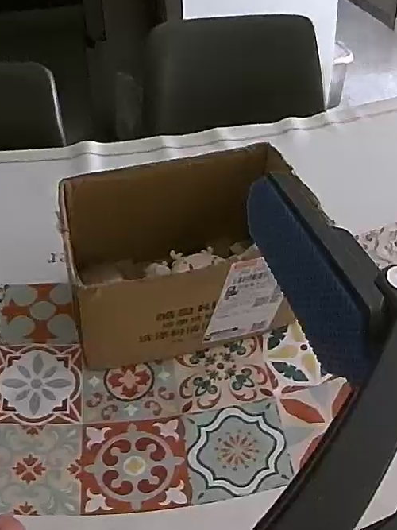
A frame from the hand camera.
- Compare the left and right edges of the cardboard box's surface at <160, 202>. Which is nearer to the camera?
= Left.
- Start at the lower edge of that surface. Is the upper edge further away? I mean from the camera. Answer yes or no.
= No.
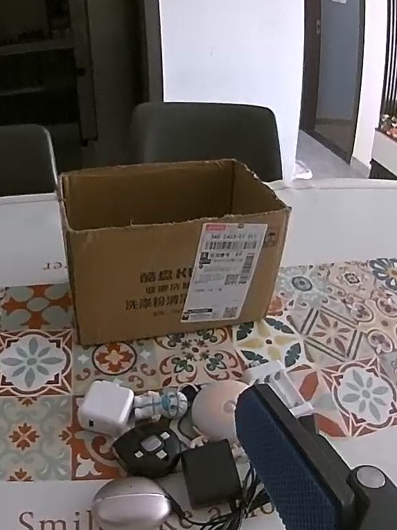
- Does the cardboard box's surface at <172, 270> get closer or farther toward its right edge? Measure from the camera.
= Farther.
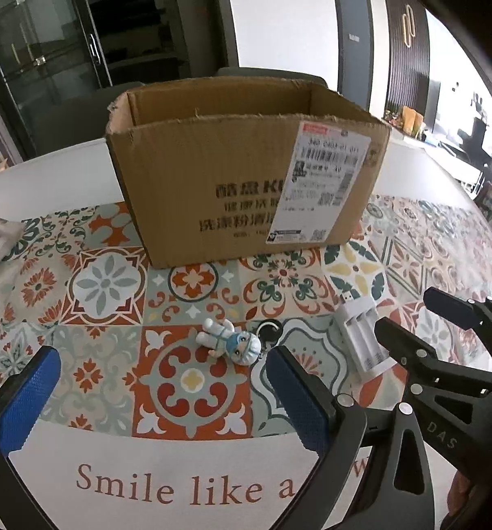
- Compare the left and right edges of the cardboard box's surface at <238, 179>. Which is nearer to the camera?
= Left.
